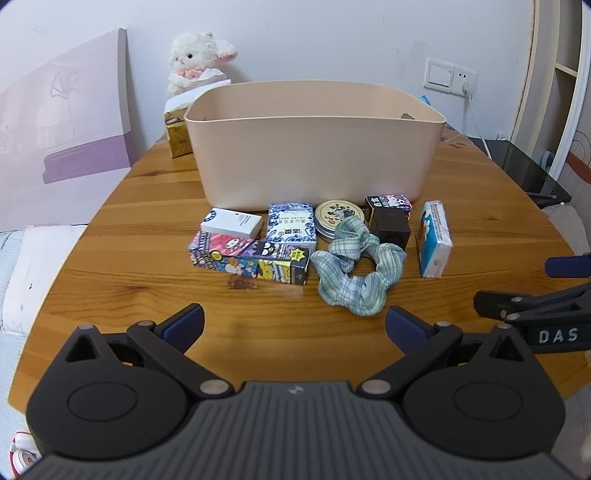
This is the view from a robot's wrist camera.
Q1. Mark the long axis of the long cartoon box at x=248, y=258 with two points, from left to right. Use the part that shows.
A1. x=188, y=245 and x=307, y=271

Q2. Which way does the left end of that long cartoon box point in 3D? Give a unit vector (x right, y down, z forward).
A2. (-0.97, -0.18, 0.16)

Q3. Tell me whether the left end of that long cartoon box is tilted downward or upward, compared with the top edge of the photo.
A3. upward

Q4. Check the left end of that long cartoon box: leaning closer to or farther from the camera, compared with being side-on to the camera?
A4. farther from the camera

